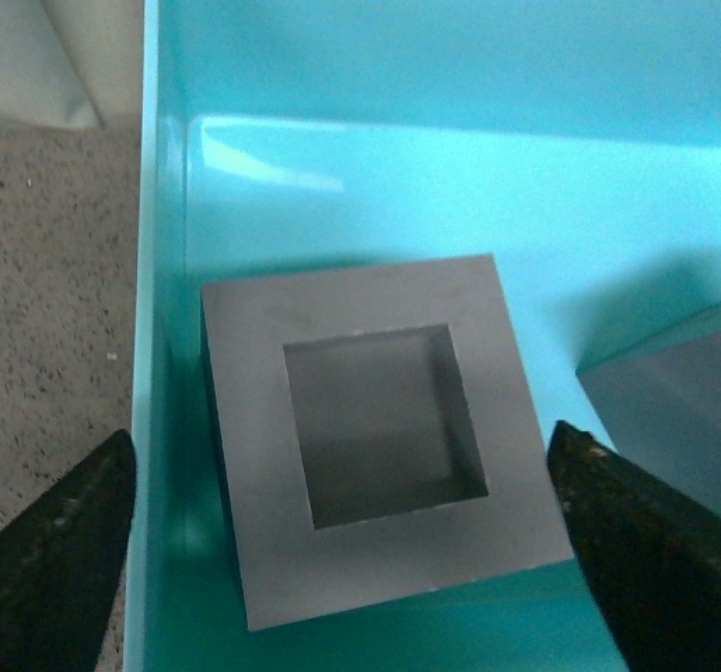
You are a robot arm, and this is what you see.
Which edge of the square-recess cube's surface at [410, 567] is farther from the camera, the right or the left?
right
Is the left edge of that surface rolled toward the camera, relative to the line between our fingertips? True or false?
true
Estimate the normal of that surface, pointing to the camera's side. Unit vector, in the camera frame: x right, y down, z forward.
[0.32, -0.31, -0.90]
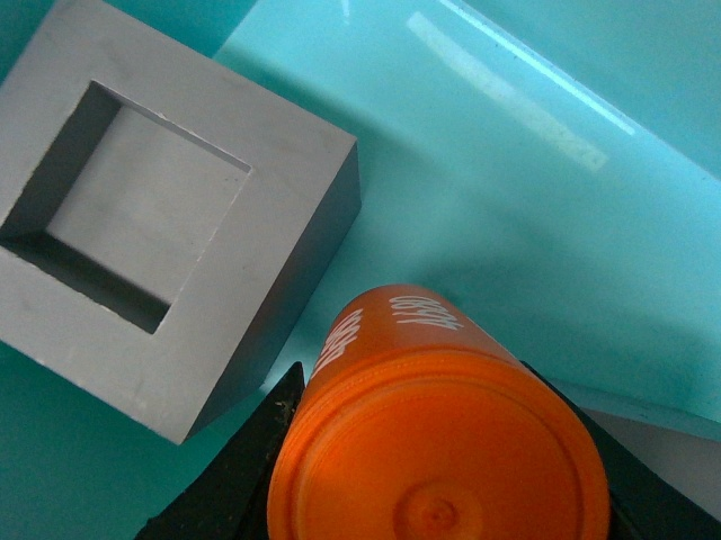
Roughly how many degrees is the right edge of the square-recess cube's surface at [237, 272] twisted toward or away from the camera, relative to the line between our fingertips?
toward by 1°
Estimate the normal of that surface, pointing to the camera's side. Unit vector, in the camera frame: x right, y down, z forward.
[-0.01, -0.10, -0.99]
